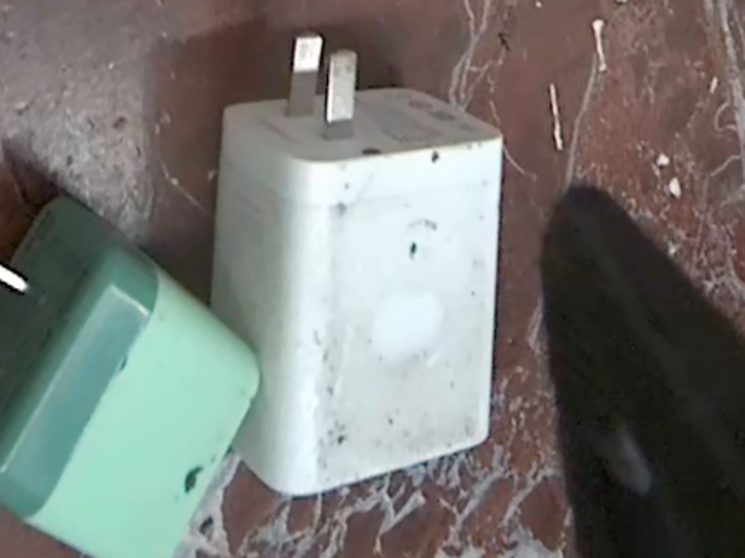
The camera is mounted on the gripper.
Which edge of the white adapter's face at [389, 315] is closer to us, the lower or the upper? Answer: The upper edge.
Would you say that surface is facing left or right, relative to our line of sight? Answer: Right.
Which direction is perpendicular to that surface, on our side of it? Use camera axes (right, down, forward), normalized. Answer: [0.60, 0.37, -0.71]
